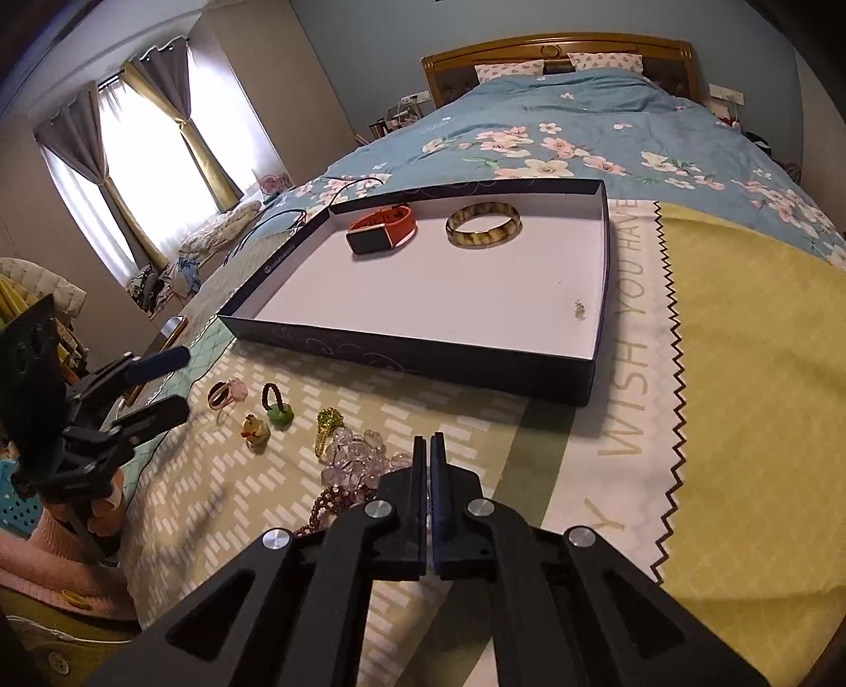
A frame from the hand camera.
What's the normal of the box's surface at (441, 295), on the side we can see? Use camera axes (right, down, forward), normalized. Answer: [-0.32, -0.65, -0.69]
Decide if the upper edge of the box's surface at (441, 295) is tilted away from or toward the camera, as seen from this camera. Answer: Away from the camera
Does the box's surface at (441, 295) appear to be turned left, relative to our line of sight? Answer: Yep
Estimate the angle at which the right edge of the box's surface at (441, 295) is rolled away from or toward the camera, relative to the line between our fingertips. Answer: Toward the camera by 19°
